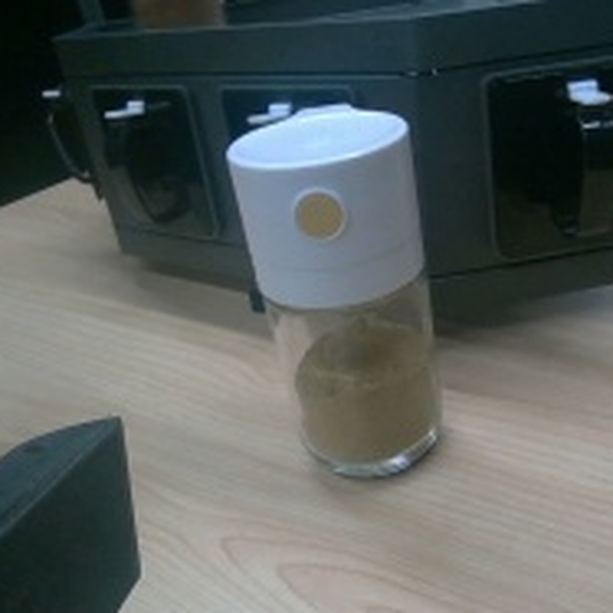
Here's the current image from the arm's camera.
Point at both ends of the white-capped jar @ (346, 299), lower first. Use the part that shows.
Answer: (386, 474) and (304, 112)
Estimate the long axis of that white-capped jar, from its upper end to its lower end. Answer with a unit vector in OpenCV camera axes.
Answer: (0.22, 0.84, 0.49)
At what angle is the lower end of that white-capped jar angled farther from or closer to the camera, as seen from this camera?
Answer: Farther from the camera by 32°
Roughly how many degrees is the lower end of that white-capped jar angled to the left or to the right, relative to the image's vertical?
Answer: To the right by 13°
